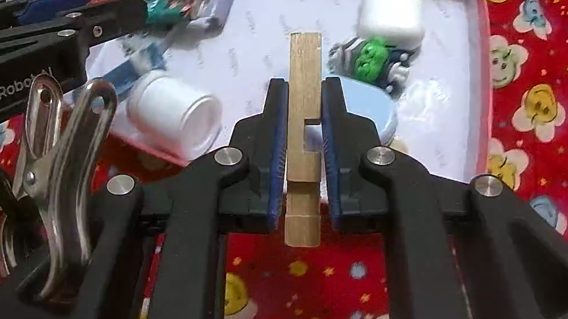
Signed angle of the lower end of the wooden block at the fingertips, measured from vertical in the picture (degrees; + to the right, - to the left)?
0
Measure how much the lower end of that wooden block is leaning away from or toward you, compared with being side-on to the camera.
toward by 9 degrees
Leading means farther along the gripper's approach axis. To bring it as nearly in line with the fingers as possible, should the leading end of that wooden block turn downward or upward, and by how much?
turn it down by 44 degrees
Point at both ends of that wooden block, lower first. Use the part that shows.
(302, 246) and (303, 33)
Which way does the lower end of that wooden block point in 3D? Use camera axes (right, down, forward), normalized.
x=-0.02, y=1.00, z=-0.08
